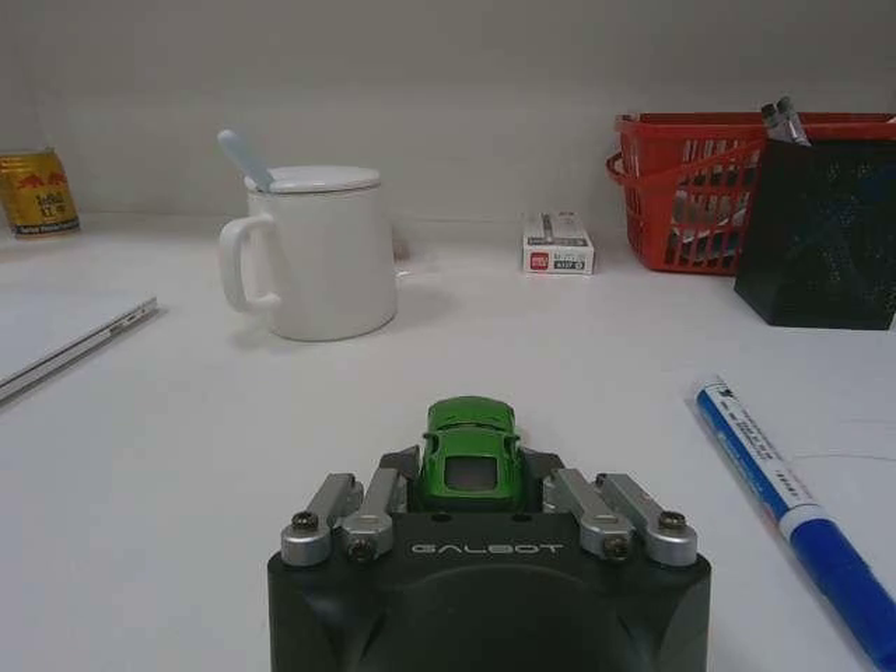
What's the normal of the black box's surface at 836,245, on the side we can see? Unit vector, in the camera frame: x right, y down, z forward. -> x=-0.17, y=0.41, z=-0.90
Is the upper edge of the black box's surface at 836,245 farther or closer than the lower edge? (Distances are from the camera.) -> closer
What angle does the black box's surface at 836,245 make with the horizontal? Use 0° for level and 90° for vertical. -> 90 degrees
